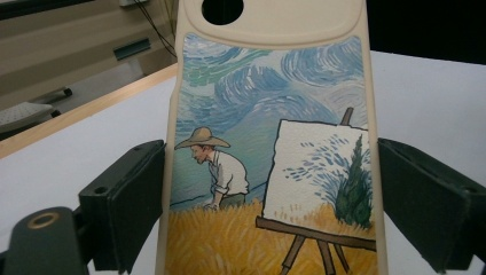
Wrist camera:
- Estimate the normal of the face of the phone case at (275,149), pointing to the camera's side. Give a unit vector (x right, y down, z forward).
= x=-0.02, y=-0.18, z=-0.98
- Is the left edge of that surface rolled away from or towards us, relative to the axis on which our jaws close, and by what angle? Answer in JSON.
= {"direction": "away", "degrees": 1}
